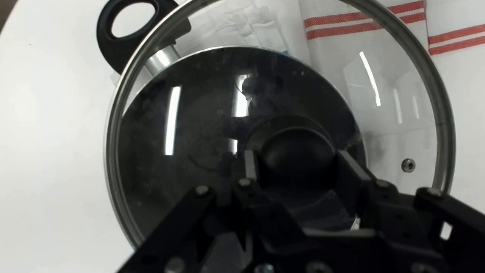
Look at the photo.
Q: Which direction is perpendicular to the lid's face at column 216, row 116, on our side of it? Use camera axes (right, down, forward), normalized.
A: (0.02, 0.06, -1.00)
